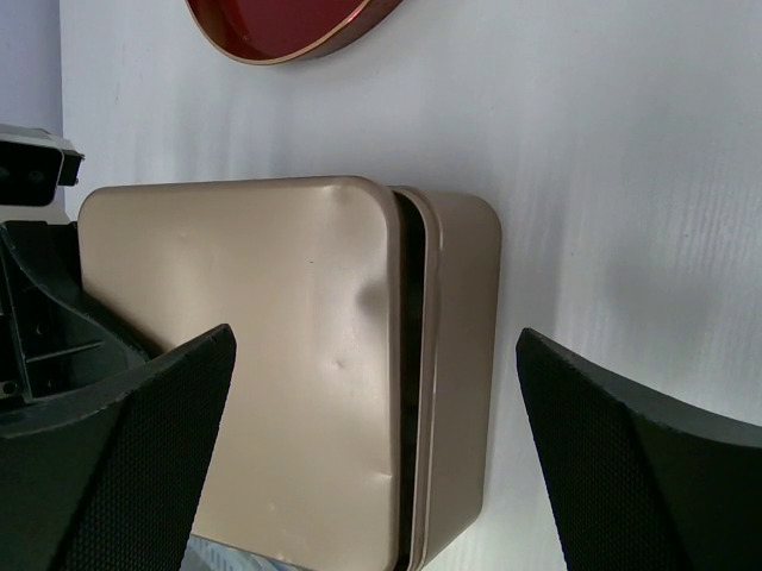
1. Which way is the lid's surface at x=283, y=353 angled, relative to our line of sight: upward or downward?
Down.
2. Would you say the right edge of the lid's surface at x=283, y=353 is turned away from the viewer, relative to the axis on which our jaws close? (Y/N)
N
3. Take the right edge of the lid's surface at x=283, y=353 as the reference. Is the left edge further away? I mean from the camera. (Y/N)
Y
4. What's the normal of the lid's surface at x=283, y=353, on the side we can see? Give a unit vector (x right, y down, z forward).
[-0.40, 0.13, -0.91]
